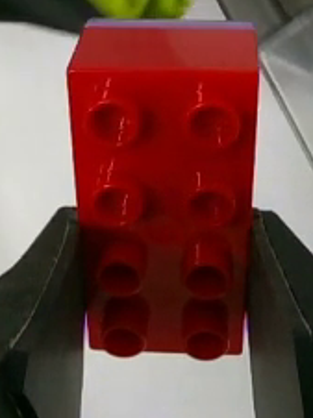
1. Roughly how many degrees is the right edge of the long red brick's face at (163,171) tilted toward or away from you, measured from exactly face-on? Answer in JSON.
{"direction": "toward", "degrees": 4}
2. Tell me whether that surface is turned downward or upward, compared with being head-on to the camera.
Down.
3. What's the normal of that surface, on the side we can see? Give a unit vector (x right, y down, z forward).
x=-0.06, y=0.52, z=-0.85
